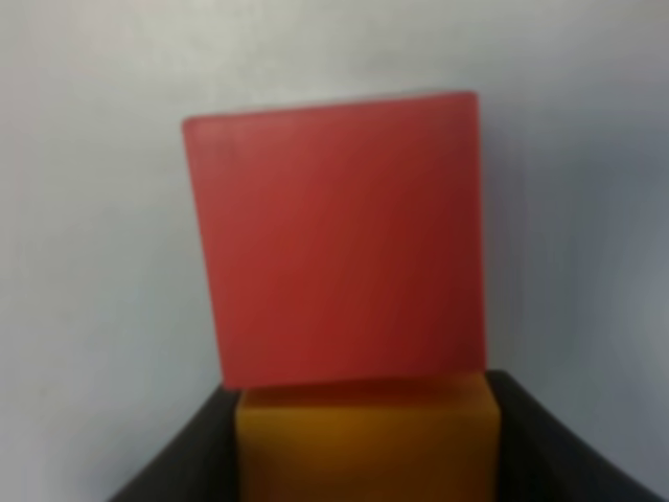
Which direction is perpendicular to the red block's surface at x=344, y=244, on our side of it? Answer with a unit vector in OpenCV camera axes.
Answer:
[0.04, 0.19, -0.98]
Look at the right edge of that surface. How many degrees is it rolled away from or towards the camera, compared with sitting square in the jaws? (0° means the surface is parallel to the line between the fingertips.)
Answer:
1 degree away from the camera
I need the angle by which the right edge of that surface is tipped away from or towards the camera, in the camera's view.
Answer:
3 degrees away from the camera
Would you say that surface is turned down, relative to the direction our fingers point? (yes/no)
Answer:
No
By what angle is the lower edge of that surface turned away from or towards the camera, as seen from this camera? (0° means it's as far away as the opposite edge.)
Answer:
11 degrees away from the camera
